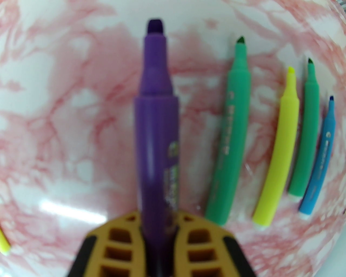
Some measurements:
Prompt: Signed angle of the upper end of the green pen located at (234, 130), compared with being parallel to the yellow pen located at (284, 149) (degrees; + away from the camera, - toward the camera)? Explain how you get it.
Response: Ends: upper (239, 36); lower (214, 223)
Axis, lower to upper (right, down, forward): [0.14, -0.99, -0.06]
Other ends: upper (290, 66); lower (259, 228)
Other axis, lower to upper: [0.21, -0.98, -0.03]
Result: -3

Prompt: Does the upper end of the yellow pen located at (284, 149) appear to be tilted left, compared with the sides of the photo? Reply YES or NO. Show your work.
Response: Ends: upper (290, 66); lower (259, 228)
Result: NO

